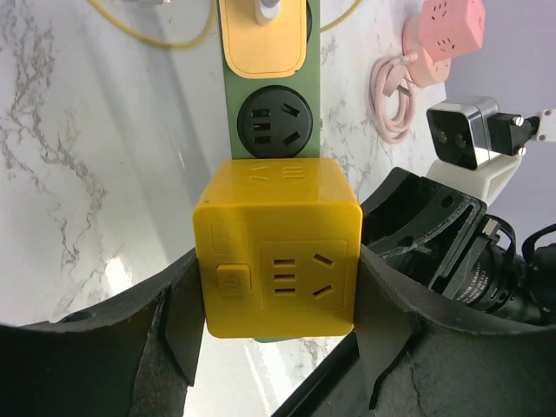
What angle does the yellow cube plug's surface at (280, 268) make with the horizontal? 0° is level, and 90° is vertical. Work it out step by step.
Normal (right, down, forward): (-0.03, 0.25, -0.97)
Up: (0.69, 0.00, -0.73)
Result: 47 deg

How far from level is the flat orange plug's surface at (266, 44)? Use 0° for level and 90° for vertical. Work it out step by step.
Normal (right, down, forward): (0.15, 0.44, -0.88)
Up: (0.69, 0.00, -0.73)
Result: 42 deg

